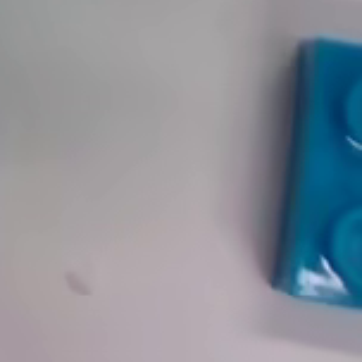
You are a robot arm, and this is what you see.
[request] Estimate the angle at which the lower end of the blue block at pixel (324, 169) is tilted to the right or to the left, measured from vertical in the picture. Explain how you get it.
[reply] Ends: lower (314, 301); upper (334, 41)
Result: 4 degrees to the left
